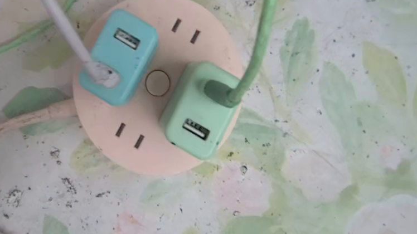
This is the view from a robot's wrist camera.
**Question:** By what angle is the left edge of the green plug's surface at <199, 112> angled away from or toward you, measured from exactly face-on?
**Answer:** toward by 3 deg

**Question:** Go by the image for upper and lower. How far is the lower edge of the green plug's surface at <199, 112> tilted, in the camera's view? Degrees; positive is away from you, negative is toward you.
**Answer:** 7

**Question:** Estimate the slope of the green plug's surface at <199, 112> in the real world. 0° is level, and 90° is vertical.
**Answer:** 6 deg

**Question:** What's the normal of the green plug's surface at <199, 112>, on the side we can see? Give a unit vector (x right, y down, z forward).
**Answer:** [0.07, 0.14, -0.99]

